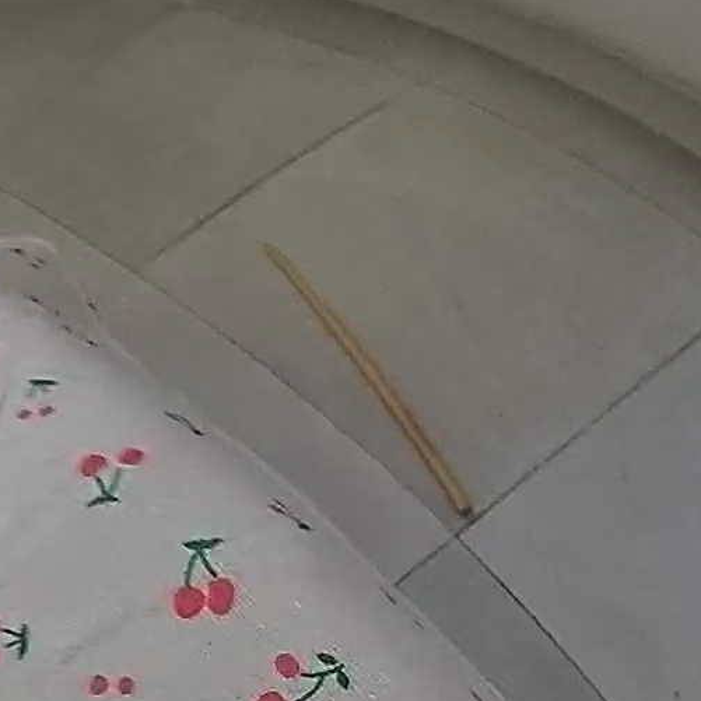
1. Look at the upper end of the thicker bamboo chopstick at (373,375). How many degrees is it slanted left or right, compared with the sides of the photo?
left by 37 degrees
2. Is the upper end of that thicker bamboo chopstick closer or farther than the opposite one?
farther
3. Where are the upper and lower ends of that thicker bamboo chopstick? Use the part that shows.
(265,243) and (470,517)
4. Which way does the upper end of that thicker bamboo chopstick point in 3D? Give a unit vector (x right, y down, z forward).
(-0.46, -0.64, 0.61)
